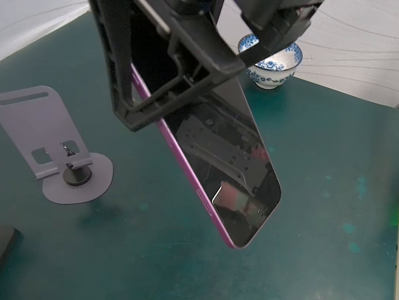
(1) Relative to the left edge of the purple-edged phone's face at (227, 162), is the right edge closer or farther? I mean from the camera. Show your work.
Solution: Normal (right, down, forward): [0.60, -0.16, -0.78]
Result: farther
